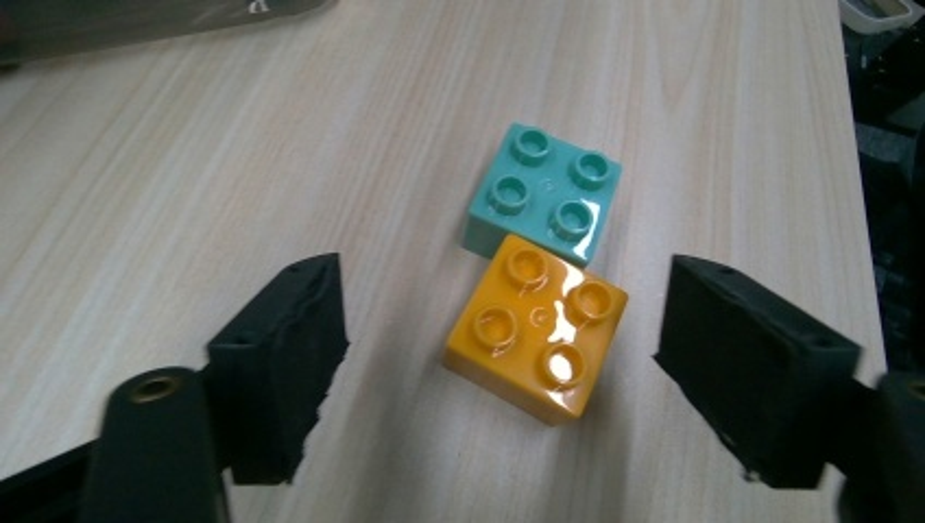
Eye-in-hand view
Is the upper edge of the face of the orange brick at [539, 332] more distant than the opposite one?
yep

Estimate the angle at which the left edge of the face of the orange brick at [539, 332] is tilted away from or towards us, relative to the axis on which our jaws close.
towards by 4 deg

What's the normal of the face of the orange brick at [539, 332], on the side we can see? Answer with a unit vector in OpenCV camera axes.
[0.07, -0.36, -0.93]

